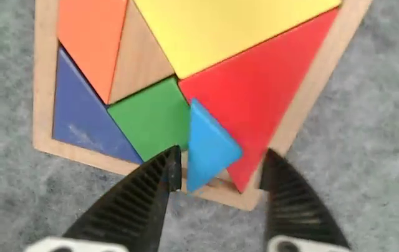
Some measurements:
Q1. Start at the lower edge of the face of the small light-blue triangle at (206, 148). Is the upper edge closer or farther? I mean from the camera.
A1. Closer

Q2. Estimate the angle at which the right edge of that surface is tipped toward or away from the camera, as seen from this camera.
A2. 6° away

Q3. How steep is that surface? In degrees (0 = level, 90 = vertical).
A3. 6°

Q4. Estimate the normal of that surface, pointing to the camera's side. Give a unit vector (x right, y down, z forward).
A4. (0.07, 0.45, -0.89)

